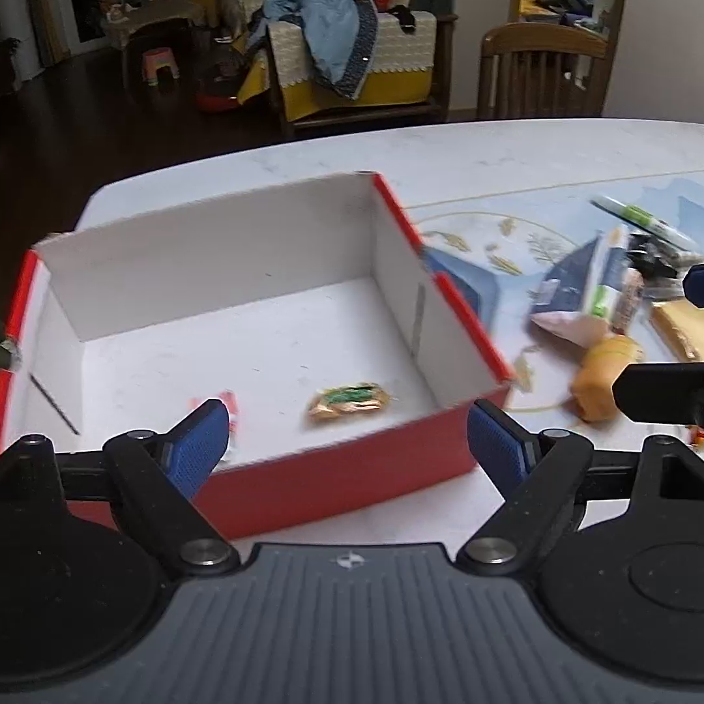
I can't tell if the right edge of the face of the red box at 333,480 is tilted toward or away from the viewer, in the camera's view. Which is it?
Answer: away
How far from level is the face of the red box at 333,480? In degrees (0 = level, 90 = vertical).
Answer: 88°
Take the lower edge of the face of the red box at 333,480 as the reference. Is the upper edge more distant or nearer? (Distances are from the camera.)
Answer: nearer
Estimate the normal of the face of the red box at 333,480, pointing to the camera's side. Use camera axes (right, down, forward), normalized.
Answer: [0.30, 0.77, -0.56]
